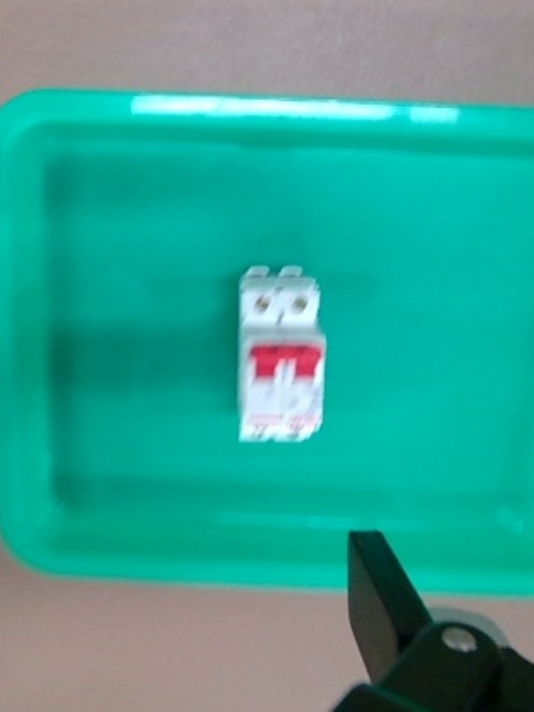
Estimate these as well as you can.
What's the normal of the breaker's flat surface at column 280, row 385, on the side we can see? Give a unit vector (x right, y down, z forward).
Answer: [0.07, 0.42, -0.90]
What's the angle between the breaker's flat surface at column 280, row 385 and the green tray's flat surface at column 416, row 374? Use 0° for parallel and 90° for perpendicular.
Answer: 4 degrees.
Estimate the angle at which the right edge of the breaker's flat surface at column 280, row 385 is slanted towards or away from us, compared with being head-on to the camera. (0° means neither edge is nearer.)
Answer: 6 degrees away.
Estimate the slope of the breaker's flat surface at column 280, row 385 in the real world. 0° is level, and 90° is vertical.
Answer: 4 degrees.
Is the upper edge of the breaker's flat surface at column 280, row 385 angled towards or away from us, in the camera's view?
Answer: Towards.
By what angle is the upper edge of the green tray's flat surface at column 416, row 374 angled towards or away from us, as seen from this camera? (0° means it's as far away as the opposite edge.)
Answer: 23 degrees towards.
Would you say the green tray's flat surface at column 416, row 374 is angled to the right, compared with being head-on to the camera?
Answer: Yes.
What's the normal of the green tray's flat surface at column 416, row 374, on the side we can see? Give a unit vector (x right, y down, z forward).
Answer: [0.08, 0.35, -0.93]
